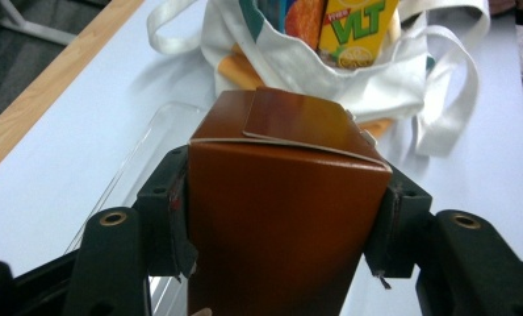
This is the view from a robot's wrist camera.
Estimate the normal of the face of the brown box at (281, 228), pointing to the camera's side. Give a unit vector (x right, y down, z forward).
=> [0.00, 0.40, -0.92]
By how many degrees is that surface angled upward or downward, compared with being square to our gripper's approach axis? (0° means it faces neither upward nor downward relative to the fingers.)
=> Down by 6 deg.
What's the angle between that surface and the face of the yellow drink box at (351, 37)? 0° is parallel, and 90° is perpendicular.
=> 37 deg.
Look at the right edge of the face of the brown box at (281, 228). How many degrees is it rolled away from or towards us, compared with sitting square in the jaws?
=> Towards by 3 deg.
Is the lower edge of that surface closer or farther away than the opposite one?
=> Farther away.
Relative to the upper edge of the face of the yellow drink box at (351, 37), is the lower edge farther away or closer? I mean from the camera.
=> Farther away.
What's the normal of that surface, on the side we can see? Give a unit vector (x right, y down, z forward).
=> [-0.23, 0.83, -0.51]
